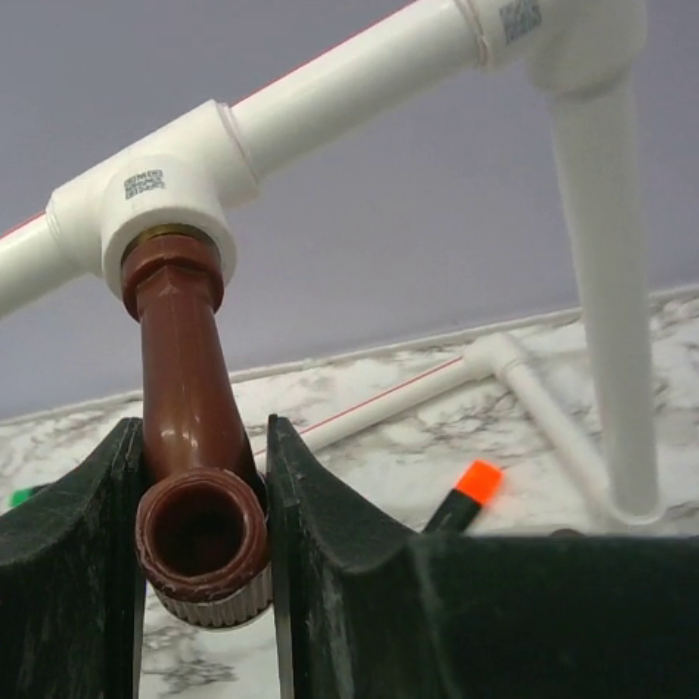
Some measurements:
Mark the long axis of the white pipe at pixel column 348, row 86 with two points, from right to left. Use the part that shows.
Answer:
column 471, row 23 and column 241, row 142
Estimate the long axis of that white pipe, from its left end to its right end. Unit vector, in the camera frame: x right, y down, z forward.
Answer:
[0.90, -0.43, 0.06]
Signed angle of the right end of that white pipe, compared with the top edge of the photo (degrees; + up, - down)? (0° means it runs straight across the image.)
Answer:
27
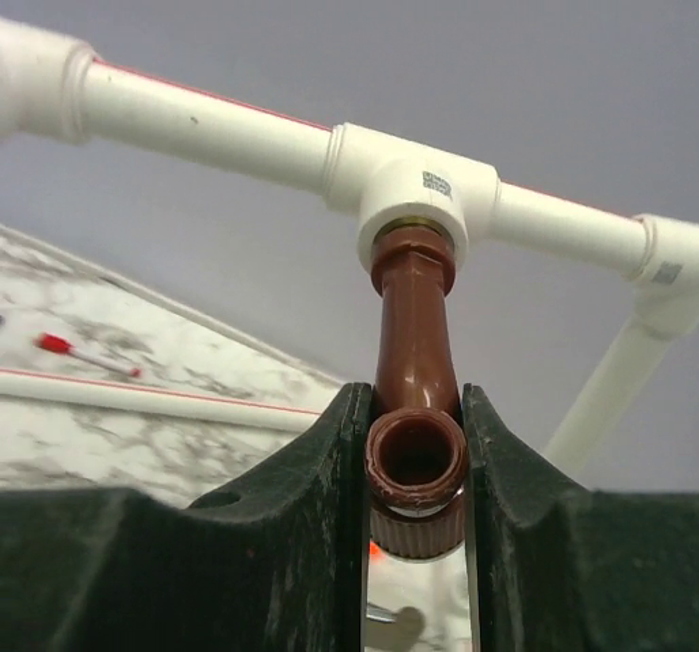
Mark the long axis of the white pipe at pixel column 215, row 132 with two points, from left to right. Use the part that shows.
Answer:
column 83, row 93 and column 327, row 164
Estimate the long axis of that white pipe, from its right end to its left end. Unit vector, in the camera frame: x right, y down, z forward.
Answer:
[-0.97, -0.20, -0.15]
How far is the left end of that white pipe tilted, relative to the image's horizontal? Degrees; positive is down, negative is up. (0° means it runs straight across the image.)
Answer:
-16
